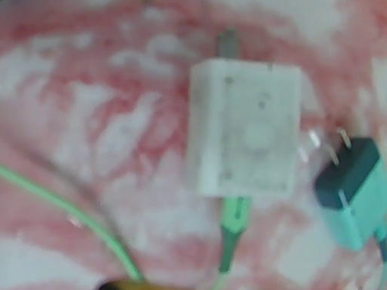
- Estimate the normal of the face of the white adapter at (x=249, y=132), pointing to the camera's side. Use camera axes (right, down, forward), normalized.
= (0.35, 0.07, -0.94)
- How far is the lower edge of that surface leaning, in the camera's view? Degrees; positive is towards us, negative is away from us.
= -3
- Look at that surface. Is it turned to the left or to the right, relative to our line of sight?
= to the right
